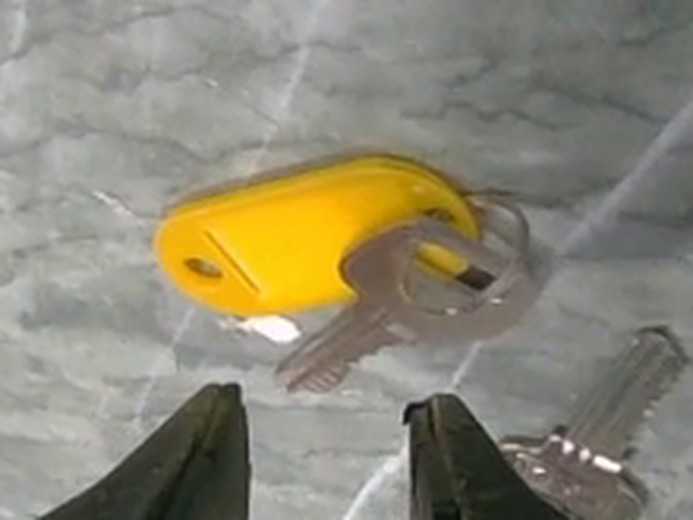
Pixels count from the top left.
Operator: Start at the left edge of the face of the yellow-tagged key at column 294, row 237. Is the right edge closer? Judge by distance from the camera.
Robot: Yes.
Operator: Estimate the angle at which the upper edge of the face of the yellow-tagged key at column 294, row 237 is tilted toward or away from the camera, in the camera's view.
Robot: Toward by 46 degrees.
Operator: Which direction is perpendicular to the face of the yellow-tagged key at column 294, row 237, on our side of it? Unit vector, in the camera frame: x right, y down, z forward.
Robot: x=-0.30, y=0.70, z=-0.65
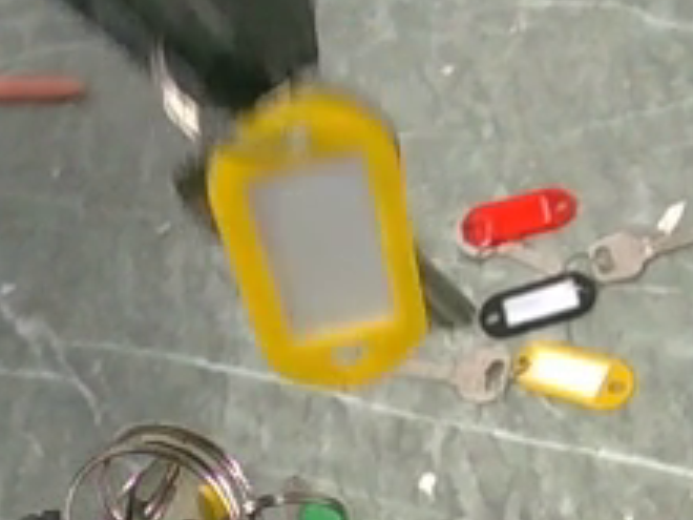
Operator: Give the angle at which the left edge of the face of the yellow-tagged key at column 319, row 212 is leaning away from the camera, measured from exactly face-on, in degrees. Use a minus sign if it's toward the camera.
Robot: -2
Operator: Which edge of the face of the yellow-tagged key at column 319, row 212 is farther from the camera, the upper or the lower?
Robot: Lower.
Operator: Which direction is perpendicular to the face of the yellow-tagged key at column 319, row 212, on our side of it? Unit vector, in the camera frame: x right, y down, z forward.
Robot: x=0.05, y=0.46, z=-0.89
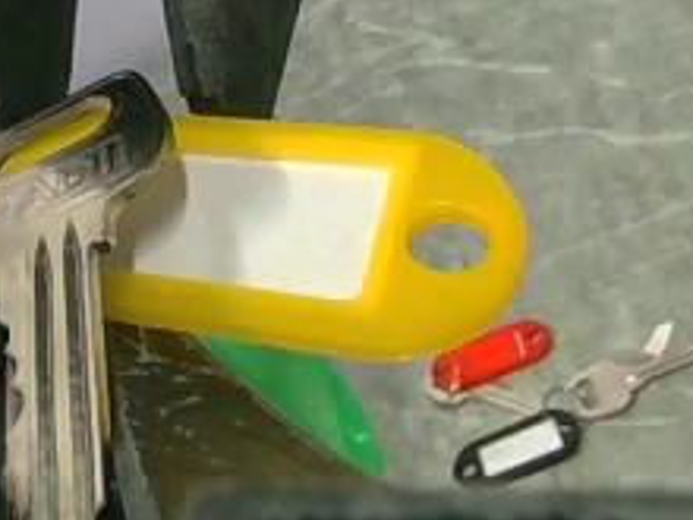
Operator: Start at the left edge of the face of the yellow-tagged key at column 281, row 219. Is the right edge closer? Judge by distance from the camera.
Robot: Yes.
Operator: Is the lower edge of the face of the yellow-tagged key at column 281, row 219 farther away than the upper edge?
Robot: No.
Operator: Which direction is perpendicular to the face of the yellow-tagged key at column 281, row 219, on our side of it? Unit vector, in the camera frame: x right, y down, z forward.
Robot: x=-0.23, y=-0.49, z=-0.84
